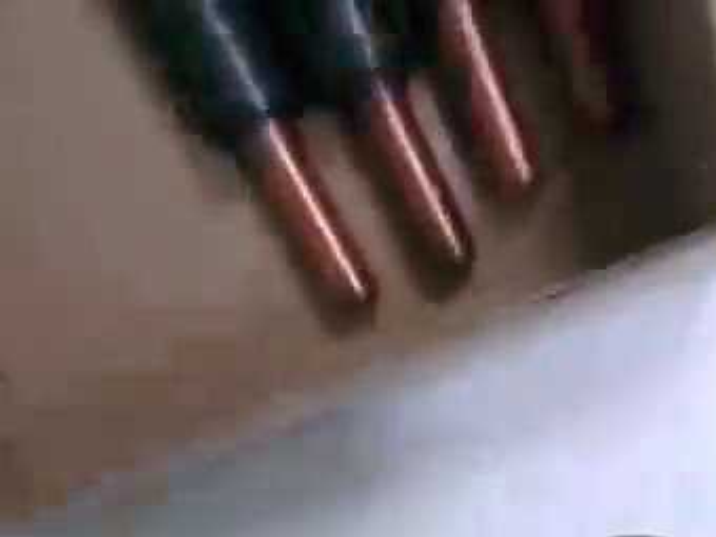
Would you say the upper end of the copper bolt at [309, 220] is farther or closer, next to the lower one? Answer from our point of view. Farther.
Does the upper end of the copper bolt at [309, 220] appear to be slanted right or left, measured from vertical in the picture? Left.
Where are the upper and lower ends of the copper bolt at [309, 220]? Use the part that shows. [257, 125] and [358, 308]
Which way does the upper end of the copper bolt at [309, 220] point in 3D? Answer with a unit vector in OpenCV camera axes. [-0.45, -0.89, 0.12]
